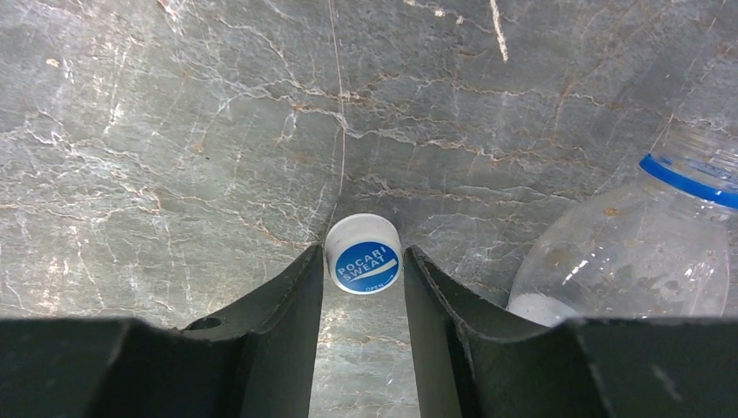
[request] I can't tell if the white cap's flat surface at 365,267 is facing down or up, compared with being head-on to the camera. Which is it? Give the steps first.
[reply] Normal (right, down, forward): [0.15, 0.46, -0.87]
Result: Down.
